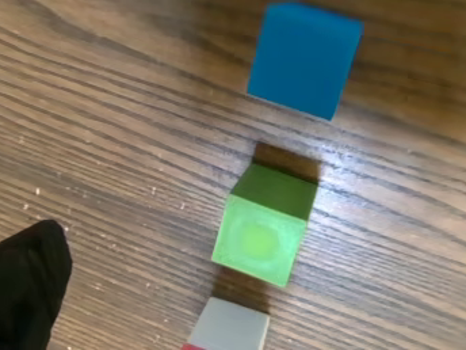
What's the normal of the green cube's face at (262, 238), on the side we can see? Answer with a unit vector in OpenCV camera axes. (-0.31, 0.28, -0.91)
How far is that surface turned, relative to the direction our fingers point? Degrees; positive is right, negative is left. -13
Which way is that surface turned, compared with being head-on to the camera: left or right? Left
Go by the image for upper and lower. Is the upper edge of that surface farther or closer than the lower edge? Closer
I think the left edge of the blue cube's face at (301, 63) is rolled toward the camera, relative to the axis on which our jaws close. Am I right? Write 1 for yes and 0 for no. 0
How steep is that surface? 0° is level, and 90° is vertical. 1 degree
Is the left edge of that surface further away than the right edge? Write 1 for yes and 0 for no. 1
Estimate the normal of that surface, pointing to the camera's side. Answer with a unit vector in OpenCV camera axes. (-0.30, 0.36, -0.88)
